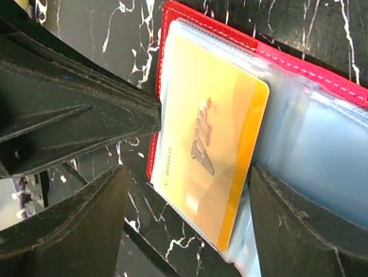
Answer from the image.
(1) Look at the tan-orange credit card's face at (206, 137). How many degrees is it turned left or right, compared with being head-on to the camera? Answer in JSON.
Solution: {"direction": "left", "degrees": 49}
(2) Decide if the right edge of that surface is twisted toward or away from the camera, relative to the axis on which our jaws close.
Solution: Toward.
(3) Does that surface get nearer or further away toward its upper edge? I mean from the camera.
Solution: Nearer.
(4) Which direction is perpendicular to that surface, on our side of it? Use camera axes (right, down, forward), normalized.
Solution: (-0.77, 0.25, -0.59)
